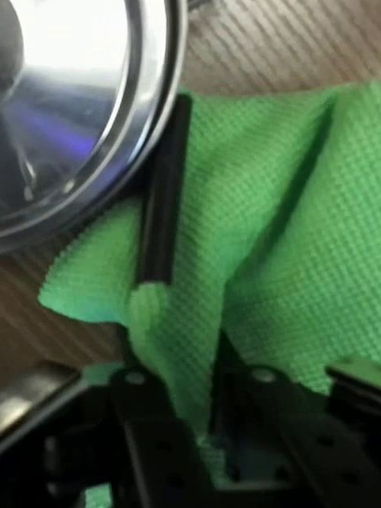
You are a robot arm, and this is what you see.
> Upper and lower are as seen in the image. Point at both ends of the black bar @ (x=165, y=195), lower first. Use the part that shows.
(x=150, y=289) and (x=181, y=94)
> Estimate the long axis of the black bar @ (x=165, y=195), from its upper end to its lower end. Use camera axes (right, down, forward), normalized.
x=-0.13, y=0.95, z=-0.29
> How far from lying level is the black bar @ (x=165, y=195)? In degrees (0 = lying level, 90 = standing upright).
25 degrees
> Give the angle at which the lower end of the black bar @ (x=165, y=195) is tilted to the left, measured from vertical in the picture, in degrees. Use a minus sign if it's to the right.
9
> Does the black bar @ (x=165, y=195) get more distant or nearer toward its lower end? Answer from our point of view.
nearer
